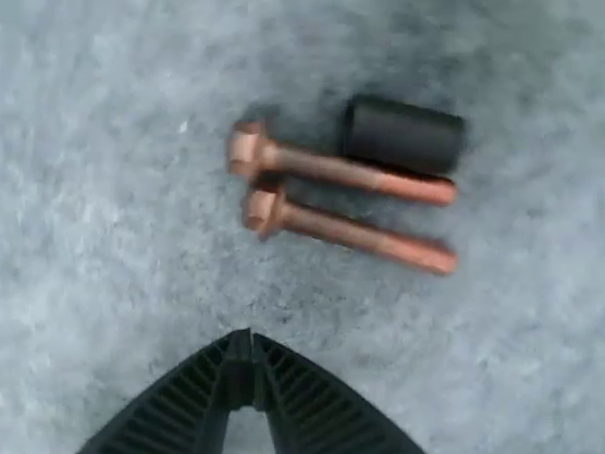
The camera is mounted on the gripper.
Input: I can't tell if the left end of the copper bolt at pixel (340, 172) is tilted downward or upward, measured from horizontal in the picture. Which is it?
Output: Upward
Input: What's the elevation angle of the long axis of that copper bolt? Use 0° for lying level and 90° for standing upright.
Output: 6°
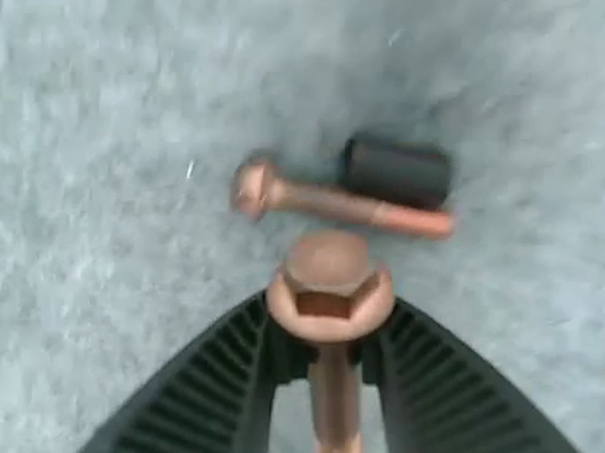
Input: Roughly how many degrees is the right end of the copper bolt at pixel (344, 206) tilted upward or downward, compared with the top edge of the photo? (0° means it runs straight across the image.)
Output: Downward by 12°
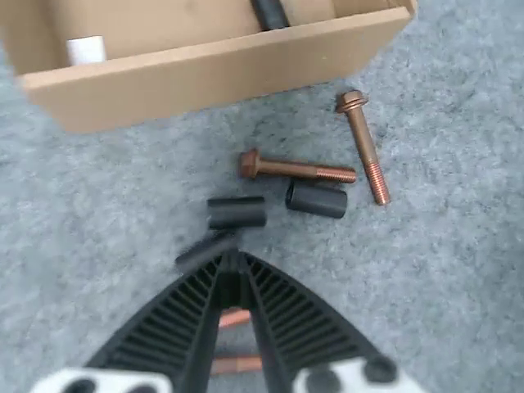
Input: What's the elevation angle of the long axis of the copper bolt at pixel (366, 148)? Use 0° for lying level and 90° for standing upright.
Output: 5°
